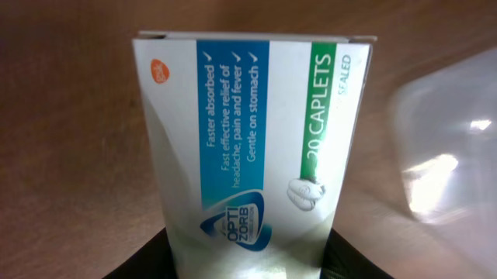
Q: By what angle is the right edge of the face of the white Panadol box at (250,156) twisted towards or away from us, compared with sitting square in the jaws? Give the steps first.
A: Normal (right, down, forward): [0.01, 0.31, -0.95]
Line between the fingertips: [1.00, 0.01, 0.00]
Result: 1 degree away from us
